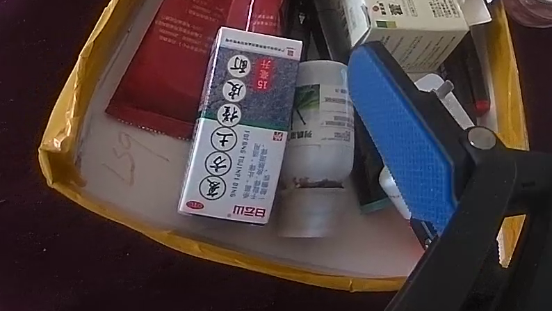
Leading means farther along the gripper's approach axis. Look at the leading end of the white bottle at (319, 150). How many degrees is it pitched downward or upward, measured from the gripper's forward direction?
43° up

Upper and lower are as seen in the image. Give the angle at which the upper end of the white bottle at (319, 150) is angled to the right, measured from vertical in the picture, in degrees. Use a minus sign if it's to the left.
8

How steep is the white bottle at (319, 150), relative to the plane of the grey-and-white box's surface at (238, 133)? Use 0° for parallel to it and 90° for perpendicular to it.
4°

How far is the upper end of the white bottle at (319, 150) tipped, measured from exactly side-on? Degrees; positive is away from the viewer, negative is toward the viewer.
4

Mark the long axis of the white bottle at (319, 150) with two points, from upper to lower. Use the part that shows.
(328, 60) and (304, 238)

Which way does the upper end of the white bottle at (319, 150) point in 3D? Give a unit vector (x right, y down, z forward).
(0.13, -0.99, 0.05)

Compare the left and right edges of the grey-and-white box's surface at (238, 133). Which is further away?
Right

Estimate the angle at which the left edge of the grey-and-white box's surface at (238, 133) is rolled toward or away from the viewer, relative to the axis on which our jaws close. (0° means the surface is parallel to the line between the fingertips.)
2° away

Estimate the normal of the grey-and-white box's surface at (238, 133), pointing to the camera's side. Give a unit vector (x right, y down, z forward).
(0.23, 0.05, -0.97)

